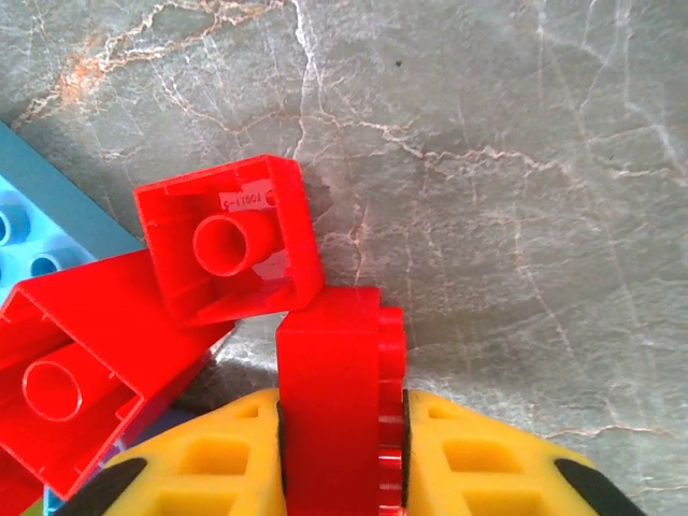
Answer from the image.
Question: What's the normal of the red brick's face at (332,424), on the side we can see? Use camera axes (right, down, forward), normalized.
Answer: (-0.10, 0.14, -0.99)

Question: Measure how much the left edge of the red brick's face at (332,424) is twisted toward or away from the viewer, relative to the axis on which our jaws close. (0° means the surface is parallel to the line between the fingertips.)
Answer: 5 deg away from the viewer

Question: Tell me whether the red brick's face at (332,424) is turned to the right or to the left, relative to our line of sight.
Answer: to the left

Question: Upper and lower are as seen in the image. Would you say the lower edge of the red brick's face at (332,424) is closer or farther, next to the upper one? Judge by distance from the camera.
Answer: farther

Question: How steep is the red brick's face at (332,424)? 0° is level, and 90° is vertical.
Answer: 5 deg

